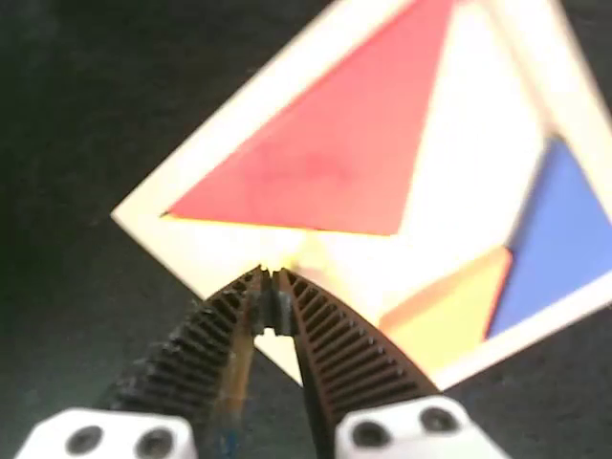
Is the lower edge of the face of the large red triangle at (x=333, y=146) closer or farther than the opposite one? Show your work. Normal (right, down, forward): (0.01, 0.45, -0.89)
Result: Farther.
